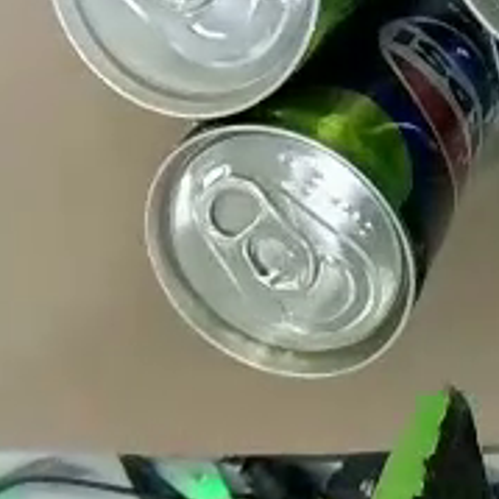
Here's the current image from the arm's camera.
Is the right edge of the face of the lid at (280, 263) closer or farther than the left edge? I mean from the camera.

Closer.

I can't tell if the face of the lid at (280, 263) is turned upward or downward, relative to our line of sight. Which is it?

Downward.

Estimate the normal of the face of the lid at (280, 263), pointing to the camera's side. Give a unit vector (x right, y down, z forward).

(-0.39, 0.51, -0.77)

